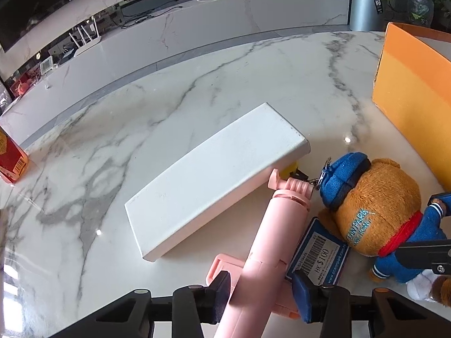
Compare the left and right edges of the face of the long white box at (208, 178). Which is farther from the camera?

Left.

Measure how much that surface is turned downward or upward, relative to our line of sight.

Up by 29 deg.

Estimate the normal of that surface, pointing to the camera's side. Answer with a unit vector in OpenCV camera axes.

(-0.33, -0.48, -0.81)

